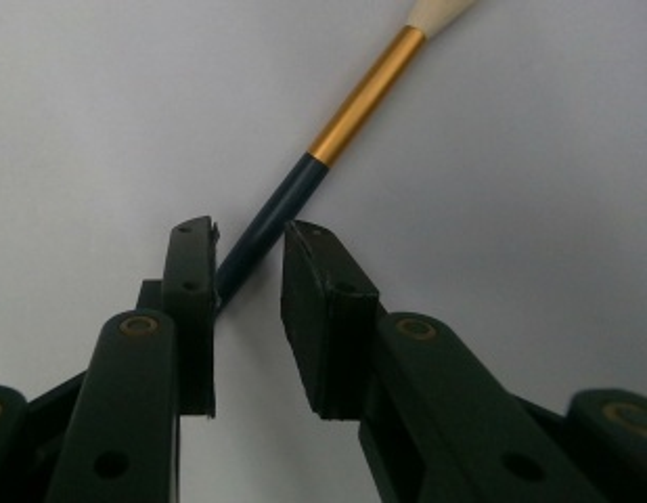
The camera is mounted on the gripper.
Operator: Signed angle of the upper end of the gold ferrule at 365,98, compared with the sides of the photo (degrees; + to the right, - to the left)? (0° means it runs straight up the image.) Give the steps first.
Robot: Ends: upper 418,29; lower 319,159
Result: 37
